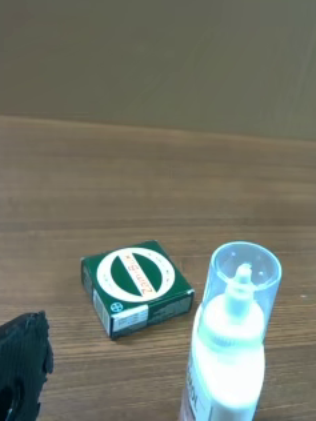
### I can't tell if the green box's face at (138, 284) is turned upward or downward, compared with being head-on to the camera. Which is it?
up

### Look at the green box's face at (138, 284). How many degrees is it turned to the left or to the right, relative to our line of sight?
right by 5 degrees

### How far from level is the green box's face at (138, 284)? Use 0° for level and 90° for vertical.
1 degree

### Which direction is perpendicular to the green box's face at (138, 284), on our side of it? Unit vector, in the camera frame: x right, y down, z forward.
(0.10, -0.82, -0.56)

